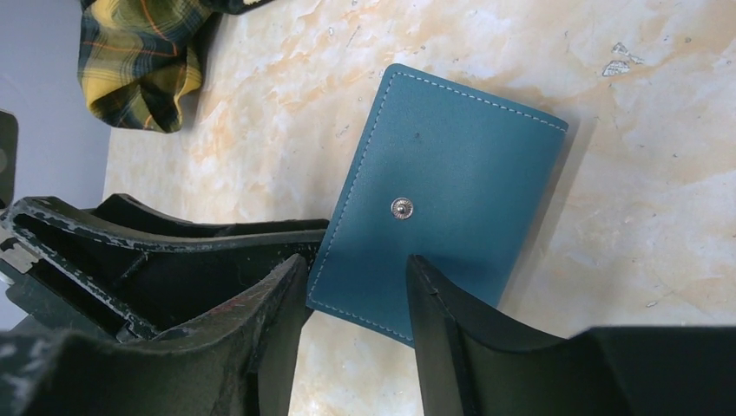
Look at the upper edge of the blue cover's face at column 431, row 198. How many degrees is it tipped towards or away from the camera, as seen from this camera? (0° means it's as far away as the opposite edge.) Towards by 3 degrees
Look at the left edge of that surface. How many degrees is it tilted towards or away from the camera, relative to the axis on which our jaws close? Away by 13 degrees
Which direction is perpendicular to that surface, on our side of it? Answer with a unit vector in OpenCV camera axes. [-0.21, 0.08, -0.97]
